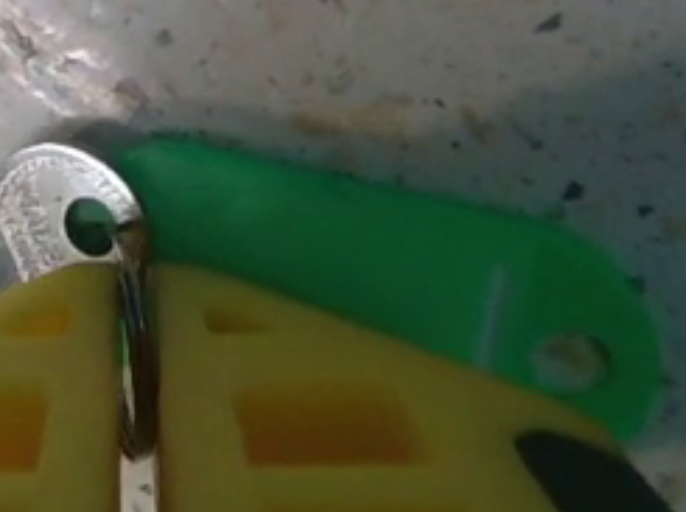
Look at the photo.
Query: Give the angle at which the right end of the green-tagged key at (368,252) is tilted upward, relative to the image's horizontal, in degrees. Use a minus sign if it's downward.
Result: -18
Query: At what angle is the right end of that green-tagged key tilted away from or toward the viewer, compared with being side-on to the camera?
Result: 0 degrees
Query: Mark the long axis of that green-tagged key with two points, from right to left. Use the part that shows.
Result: (667,351) and (107,165)
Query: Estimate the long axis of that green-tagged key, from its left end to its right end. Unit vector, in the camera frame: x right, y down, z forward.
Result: x=0.96, y=0.29, z=-0.02
